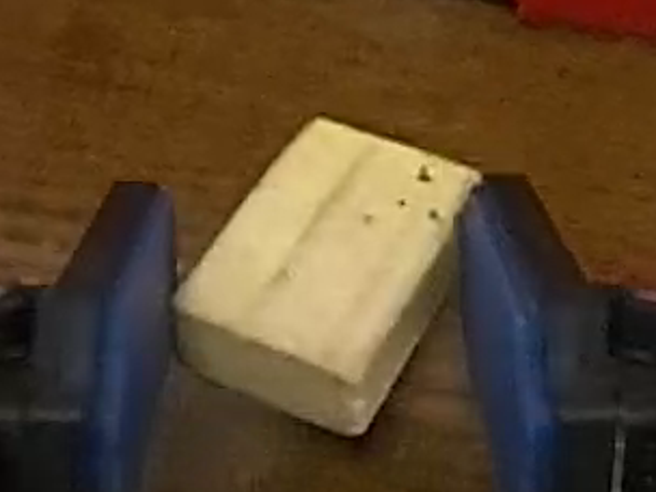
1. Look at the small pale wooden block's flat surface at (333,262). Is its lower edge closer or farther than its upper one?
Closer
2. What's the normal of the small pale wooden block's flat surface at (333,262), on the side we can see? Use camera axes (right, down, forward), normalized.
[0.02, -0.67, -0.75]
